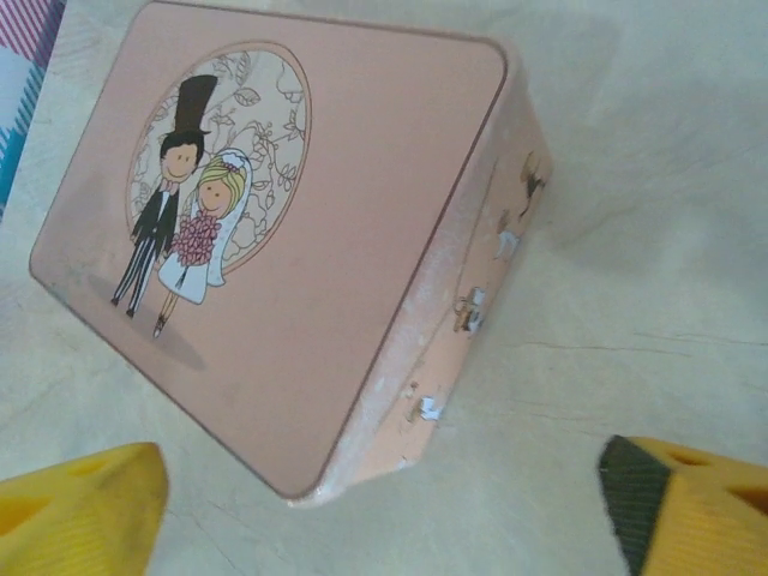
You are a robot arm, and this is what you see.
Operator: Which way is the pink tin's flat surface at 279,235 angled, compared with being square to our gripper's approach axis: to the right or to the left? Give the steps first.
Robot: Normal (right, down, forward): (-0.47, -0.17, -0.87)
Fingers: (-0.01, -0.44, 0.90)
Result: left
